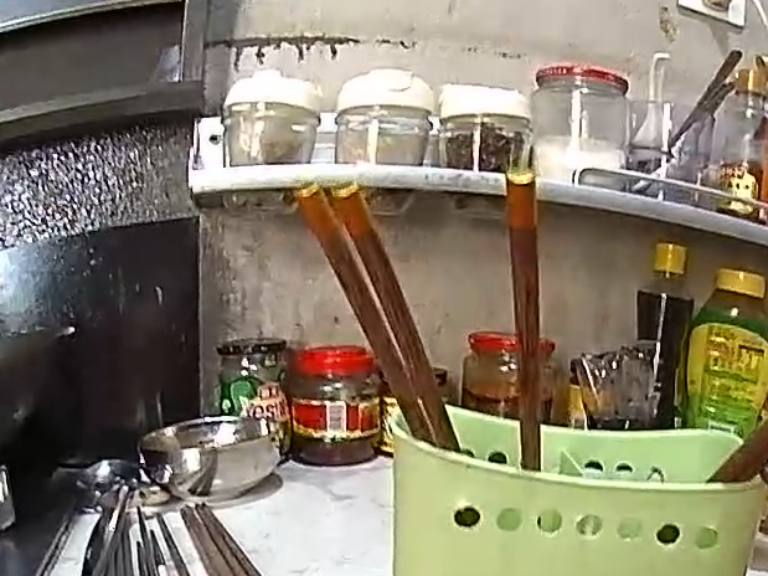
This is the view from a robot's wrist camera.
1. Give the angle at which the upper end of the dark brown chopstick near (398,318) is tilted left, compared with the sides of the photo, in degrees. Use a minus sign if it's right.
21
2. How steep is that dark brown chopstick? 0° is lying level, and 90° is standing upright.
54°
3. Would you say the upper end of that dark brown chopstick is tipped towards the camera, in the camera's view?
Yes
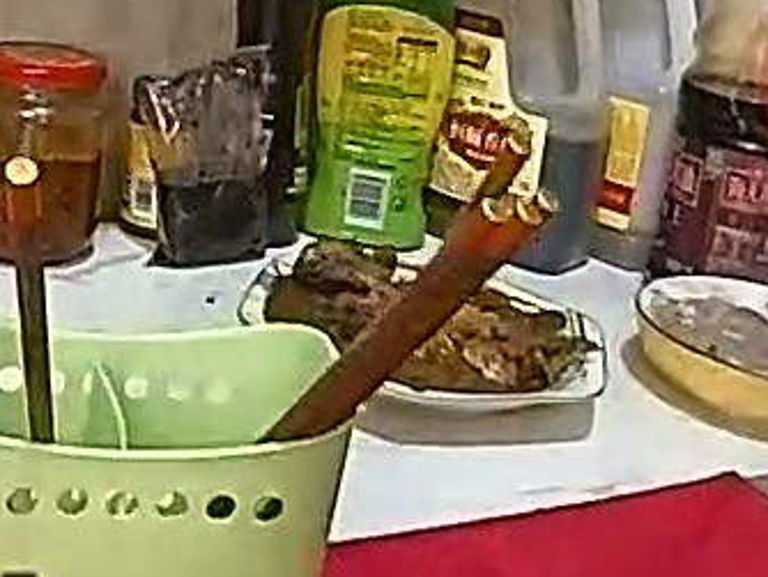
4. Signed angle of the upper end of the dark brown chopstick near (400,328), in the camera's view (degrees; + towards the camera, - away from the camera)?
35
